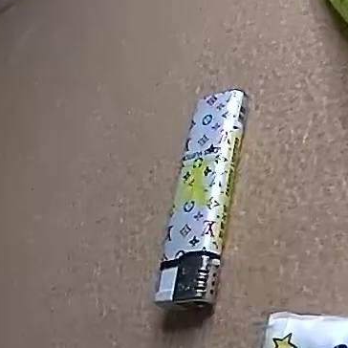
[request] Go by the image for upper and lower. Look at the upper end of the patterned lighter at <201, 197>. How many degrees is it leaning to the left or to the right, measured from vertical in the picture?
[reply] 9° right
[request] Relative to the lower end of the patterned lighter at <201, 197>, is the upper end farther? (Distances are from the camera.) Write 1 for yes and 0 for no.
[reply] 1
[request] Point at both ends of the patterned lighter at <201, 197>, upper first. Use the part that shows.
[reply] <222, 86> and <185, 309>
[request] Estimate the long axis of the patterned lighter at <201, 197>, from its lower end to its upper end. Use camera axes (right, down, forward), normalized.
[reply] (0.16, -0.88, 0.45)
